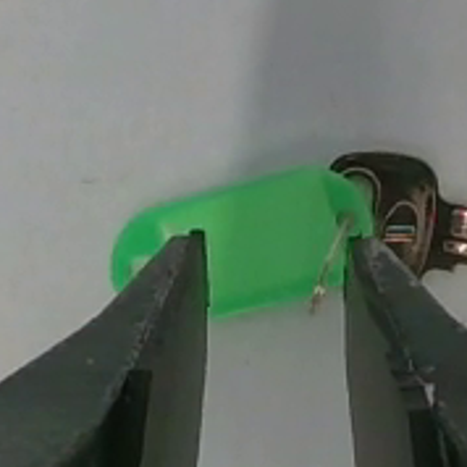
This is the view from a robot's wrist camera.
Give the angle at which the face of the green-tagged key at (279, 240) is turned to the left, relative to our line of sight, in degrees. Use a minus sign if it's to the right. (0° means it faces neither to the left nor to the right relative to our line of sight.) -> 10
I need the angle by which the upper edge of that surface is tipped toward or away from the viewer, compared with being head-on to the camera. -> Toward by 4°.
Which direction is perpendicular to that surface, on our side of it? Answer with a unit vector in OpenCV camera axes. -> (-0.21, 0.07, -0.97)
